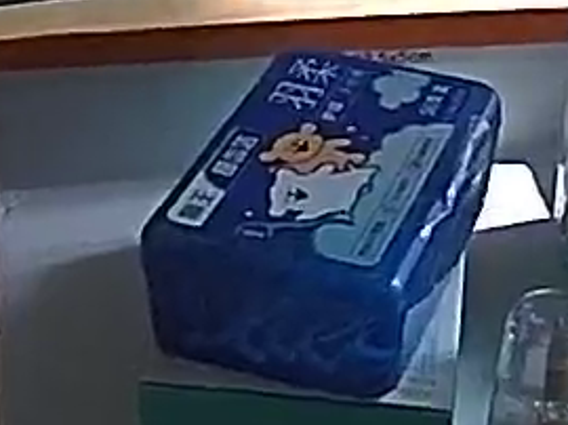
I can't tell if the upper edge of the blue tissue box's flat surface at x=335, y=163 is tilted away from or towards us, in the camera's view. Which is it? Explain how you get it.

Normal (right, down, forward): (-0.05, -0.81, -0.58)
Result: away from us

